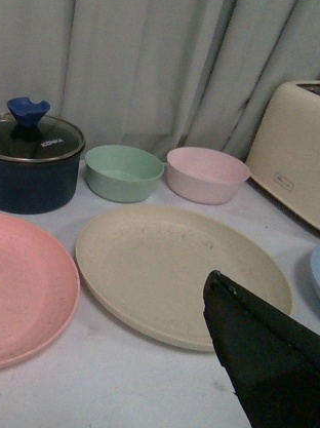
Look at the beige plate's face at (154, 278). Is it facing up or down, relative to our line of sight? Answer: Up
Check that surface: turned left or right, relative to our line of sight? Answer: Right
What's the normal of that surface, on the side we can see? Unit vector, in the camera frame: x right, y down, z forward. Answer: (0.22, -0.82, -0.53)
